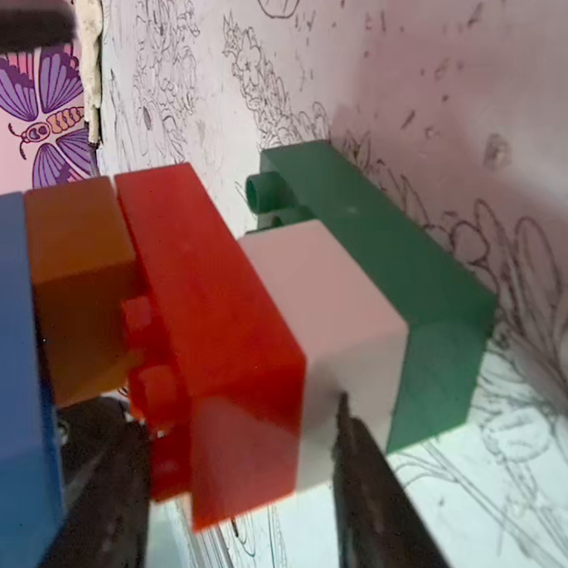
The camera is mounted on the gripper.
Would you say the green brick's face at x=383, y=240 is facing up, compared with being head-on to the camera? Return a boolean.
true
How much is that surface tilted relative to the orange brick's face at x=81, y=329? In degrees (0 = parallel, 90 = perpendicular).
85°
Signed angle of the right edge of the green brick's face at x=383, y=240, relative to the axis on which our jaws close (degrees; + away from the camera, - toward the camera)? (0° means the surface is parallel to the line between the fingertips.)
-1
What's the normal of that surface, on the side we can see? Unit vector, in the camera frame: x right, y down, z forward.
x=0.02, y=-0.76, z=-0.65
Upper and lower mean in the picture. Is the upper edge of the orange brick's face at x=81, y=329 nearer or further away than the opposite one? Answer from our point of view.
nearer
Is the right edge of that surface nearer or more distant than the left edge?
more distant
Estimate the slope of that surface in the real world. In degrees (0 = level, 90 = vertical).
88°
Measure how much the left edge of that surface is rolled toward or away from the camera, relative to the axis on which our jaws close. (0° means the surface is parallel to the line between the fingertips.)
21° toward the camera
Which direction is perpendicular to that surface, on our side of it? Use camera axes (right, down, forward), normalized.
x=0.41, y=0.54, z=-0.74
